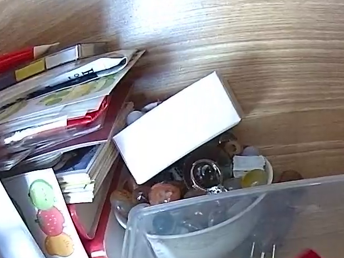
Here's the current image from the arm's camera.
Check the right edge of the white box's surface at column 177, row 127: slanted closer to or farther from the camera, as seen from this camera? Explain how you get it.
Normal (right, down, forward): (-0.18, 0.16, -0.97)
Result: closer
